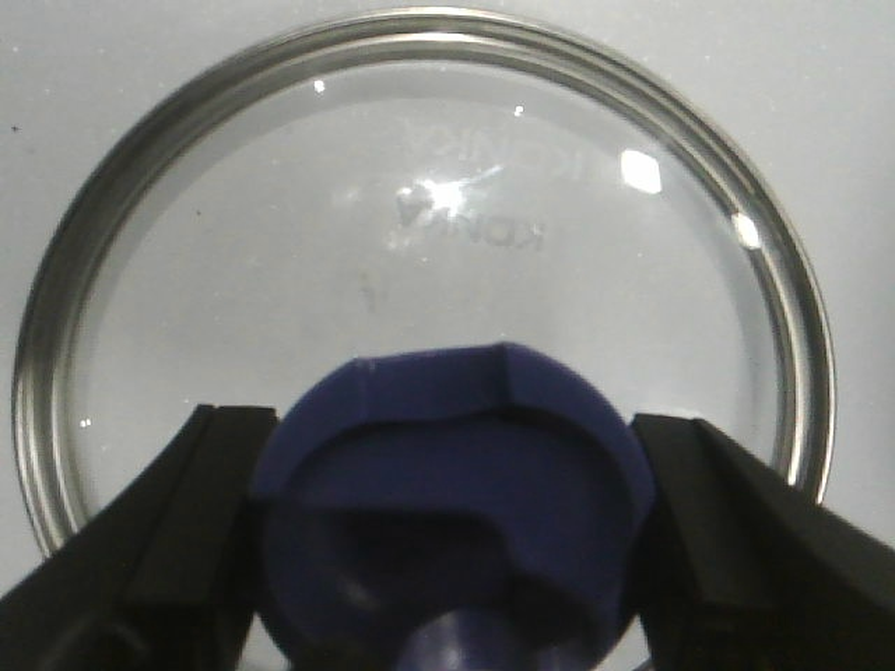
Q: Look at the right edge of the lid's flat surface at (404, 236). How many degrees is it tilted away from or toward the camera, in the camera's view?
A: 0 degrees
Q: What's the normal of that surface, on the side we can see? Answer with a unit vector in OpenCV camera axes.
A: x=0.07, y=0.18, z=-0.98
